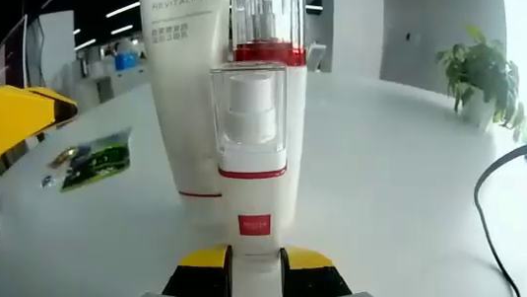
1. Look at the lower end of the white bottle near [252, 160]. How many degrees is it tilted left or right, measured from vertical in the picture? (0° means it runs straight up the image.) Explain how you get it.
Ends: lower [254, 258]; upper [252, 62]
Result: 0 degrees.
